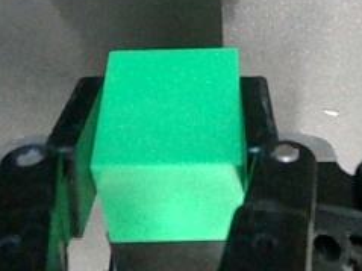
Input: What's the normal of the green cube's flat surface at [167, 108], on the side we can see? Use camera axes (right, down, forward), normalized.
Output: (-0.07, -0.54, -0.84)
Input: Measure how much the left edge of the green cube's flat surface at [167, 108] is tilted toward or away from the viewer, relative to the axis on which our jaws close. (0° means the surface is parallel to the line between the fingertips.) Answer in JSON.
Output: {"direction": "away", "degrees": 1}
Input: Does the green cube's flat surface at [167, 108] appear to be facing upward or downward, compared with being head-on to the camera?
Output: up
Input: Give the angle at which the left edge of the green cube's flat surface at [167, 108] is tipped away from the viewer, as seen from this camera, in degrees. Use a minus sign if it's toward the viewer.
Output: 6
